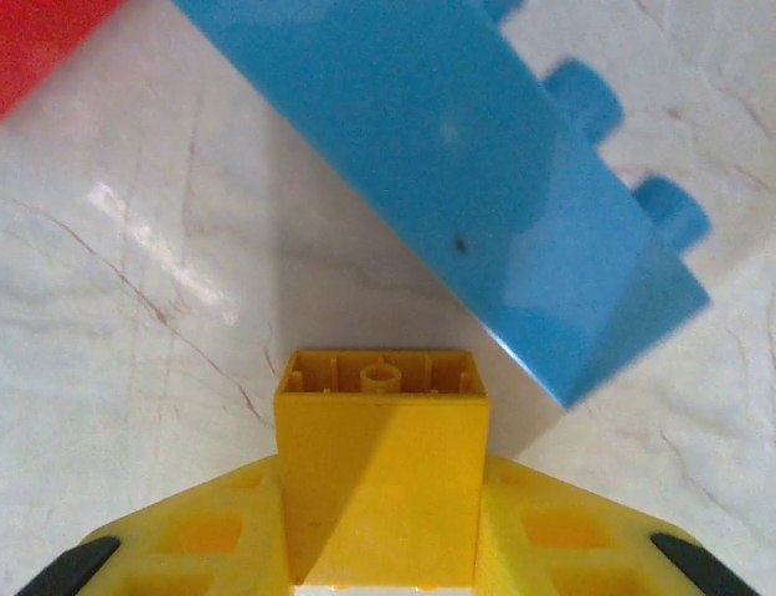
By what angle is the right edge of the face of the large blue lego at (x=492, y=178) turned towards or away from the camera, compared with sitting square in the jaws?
Towards by 2°.

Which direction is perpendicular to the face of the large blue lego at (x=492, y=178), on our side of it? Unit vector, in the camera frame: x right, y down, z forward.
[-0.02, 0.34, -0.94]

